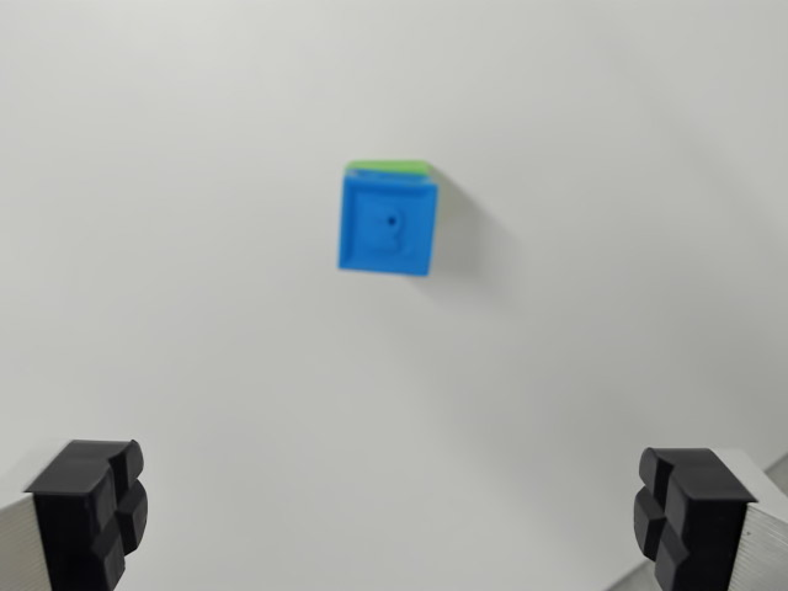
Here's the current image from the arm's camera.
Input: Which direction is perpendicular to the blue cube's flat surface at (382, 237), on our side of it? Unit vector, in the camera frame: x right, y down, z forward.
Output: (0.04, 0.21, -0.98)
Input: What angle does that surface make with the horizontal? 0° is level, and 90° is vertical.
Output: 5 degrees
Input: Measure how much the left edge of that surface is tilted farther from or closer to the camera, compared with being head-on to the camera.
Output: Closer to the camera by 1 degree
